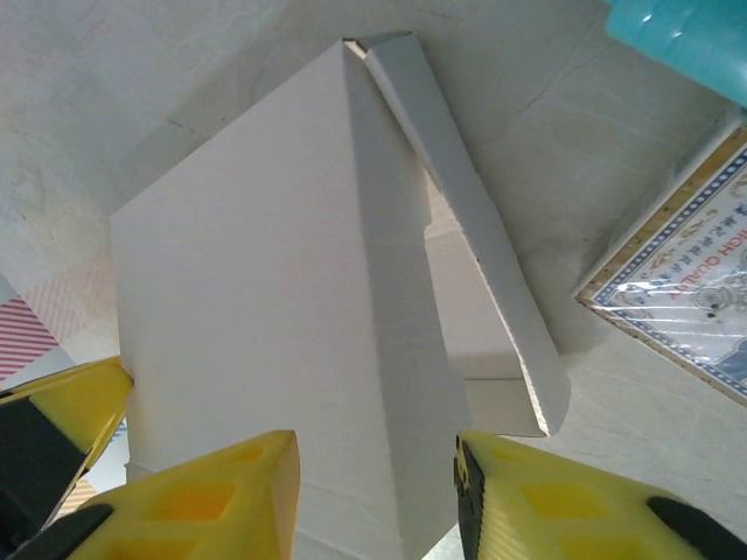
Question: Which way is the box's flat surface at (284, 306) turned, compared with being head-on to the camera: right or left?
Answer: left

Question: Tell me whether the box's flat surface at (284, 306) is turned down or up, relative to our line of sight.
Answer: down

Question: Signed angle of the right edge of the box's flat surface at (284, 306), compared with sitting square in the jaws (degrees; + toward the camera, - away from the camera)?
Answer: 43

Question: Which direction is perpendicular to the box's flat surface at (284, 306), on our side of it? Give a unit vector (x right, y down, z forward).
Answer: x=-0.68, y=0.09, z=-0.72

